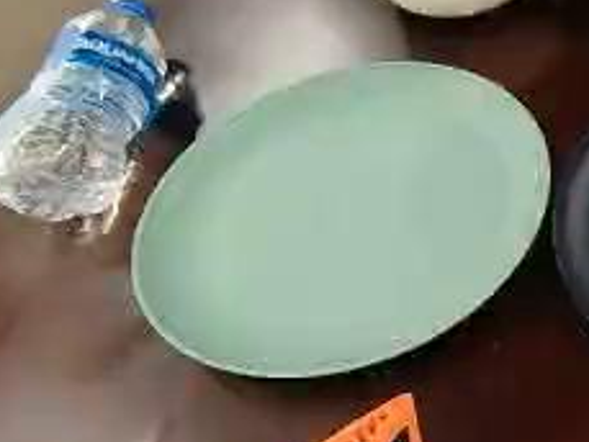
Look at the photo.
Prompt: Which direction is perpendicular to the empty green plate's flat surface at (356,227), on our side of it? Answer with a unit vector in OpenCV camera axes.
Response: [-0.43, -0.58, -0.69]

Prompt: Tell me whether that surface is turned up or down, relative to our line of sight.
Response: up

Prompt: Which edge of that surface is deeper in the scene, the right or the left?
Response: the left edge

